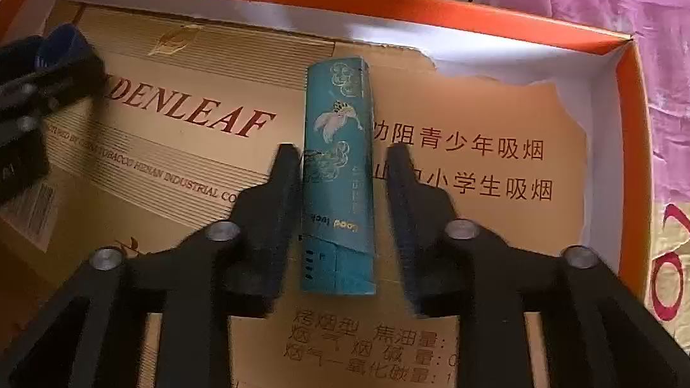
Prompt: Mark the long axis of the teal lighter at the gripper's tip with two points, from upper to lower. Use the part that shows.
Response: (336, 57) and (339, 295)

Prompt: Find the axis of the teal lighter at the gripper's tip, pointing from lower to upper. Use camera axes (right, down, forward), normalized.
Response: (-0.02, -0.96, 0.27)

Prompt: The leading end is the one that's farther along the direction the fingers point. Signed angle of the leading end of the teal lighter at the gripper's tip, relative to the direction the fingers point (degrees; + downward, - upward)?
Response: -39

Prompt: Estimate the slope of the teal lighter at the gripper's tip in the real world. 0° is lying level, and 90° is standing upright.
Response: 3°.

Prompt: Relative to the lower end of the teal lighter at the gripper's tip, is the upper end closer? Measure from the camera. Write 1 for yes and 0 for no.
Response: 0

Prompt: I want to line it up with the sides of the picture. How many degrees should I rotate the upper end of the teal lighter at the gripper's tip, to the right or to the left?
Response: Turn it to the right by 1°.

